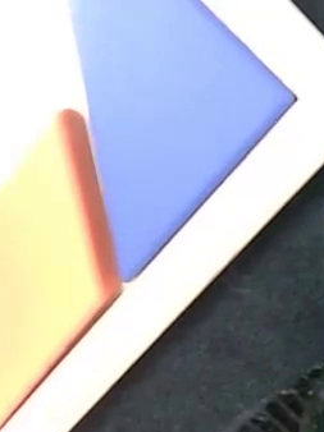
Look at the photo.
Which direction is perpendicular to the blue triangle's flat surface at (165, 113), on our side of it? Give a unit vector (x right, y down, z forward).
x=-0.34, y=0.26, z=-0.90
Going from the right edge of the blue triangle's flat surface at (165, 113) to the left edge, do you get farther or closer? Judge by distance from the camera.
farther
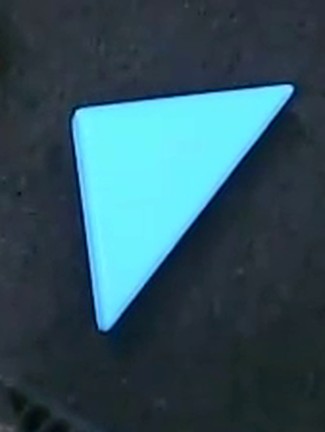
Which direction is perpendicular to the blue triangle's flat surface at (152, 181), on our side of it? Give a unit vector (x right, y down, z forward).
x=0.22, y=-0.06, z=-0.97
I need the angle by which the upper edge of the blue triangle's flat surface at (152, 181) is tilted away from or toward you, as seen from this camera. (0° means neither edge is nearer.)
6° away
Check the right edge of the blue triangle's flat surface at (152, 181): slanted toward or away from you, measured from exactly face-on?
away
